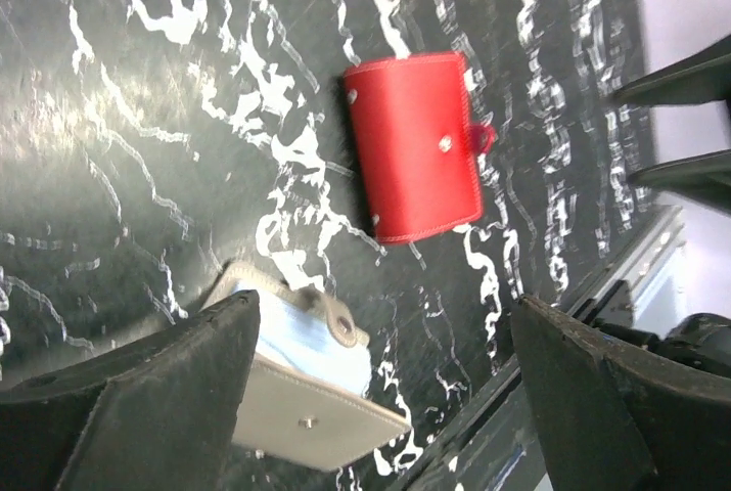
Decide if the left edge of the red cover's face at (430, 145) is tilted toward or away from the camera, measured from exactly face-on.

toward

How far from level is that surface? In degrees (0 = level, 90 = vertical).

4°

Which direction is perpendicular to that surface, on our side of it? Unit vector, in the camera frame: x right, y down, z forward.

x=0.53, y=0.10, z=-0.84

